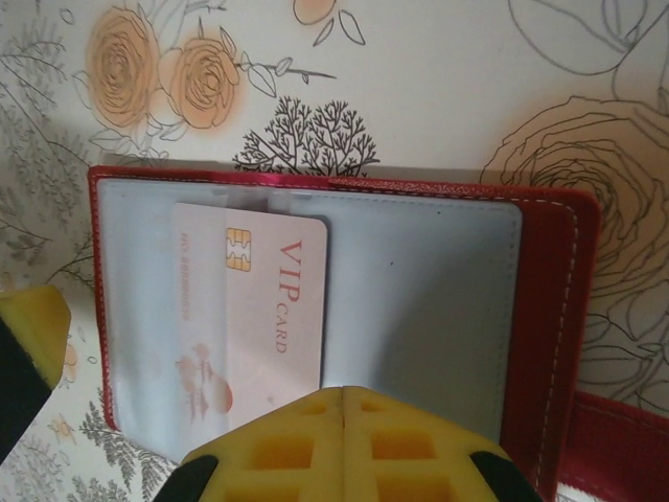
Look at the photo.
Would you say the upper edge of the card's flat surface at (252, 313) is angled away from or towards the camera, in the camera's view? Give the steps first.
Normal (right, down, forward): x=-0.51, y=0.15, z=-0.85
Result: towards the camera

